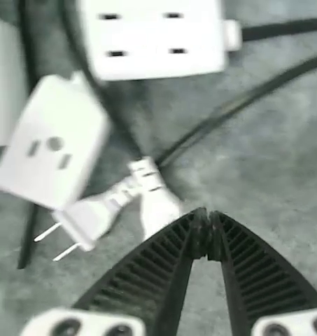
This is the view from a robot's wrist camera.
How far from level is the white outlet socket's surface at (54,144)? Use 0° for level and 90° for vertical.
10°
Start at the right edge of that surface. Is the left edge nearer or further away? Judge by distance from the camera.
further away
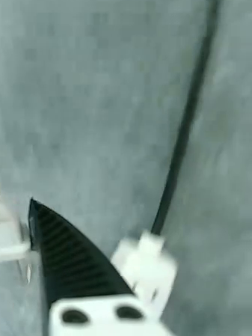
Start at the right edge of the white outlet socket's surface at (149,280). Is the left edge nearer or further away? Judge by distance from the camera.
nearer
